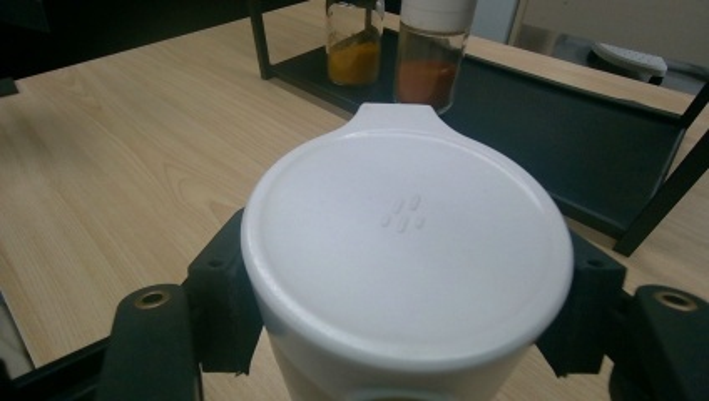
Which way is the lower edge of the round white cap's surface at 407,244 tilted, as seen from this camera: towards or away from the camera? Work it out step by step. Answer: Normal (right, down, forward): [0.00, -0.70, -0.71]
Result: towards
